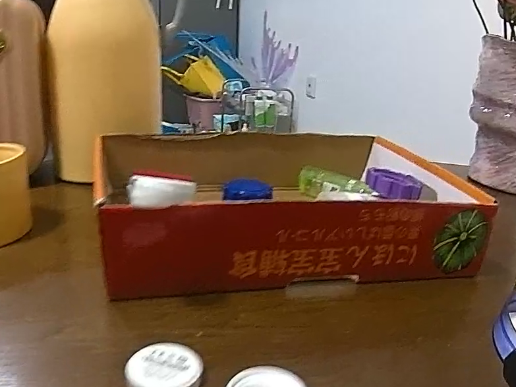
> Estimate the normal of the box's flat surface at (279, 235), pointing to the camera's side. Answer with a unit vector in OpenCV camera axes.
(0.29, 0.39, -0.87)
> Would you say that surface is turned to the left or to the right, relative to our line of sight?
right
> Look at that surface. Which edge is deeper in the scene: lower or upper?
lower
